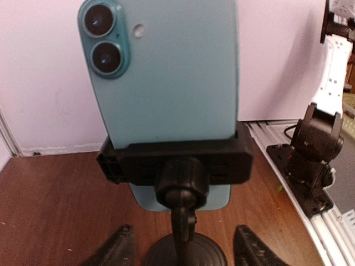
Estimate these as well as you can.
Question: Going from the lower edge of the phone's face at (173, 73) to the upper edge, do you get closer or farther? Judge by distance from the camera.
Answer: closer

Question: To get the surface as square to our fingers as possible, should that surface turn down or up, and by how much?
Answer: turn it 9° up

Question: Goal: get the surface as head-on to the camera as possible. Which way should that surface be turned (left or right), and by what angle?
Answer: turn it 4° right

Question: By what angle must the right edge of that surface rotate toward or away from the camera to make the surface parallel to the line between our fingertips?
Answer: turn it 1° away from the camera

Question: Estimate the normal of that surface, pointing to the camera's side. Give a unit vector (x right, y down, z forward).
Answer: x=-0.05, y=0.52, z=-0.85

